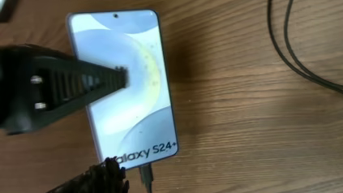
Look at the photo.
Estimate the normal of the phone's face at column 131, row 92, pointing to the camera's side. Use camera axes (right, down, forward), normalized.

x=0.06, y=0.20, z=-0.98

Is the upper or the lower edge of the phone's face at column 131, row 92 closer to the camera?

Upper.

